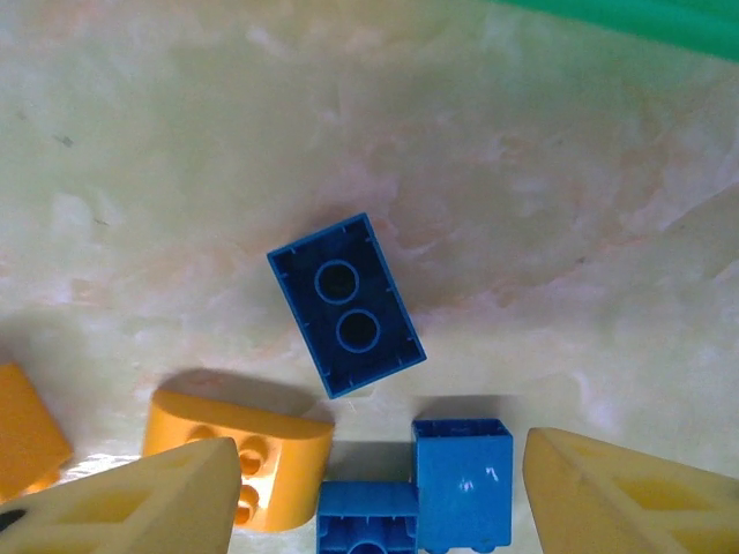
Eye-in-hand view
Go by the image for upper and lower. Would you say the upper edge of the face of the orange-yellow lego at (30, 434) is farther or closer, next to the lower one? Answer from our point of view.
Farther
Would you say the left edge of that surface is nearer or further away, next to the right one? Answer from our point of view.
Nearer
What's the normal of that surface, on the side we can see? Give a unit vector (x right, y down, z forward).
x=0.88, y=-0.47, z=-0.04
